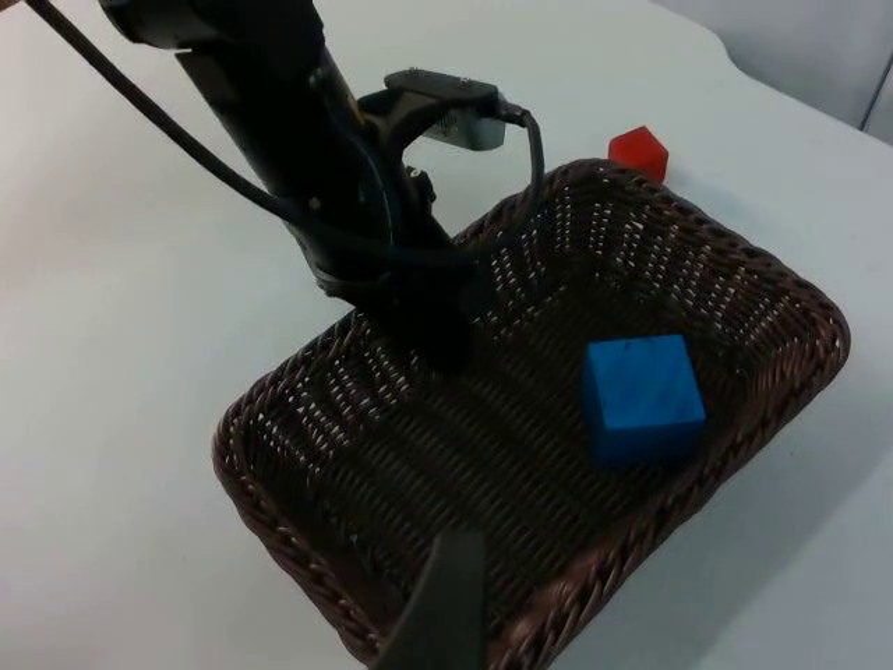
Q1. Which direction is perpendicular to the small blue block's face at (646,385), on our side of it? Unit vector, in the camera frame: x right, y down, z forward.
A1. (-0.03, -0.53, -0.85)

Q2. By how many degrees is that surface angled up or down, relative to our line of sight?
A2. Up by 29 deg.

